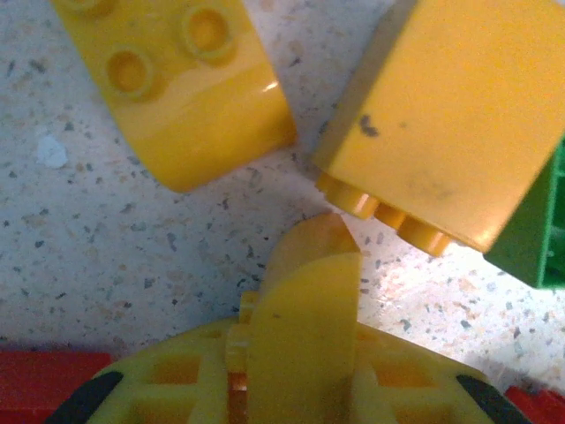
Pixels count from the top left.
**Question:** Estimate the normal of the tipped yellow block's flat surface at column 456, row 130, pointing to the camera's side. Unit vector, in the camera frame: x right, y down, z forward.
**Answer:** [0.01, 0.22, -0.98]

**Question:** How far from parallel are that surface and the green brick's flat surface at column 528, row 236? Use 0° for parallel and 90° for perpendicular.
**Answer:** 87 degrees

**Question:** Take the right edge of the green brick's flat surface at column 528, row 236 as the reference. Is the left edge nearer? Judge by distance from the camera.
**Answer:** No

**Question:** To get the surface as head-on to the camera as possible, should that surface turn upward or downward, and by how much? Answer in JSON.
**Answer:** {"turn": "up", "degrees": 7}

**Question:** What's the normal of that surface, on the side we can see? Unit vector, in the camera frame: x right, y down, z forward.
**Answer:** [-1.00, 0.06, -0.06]

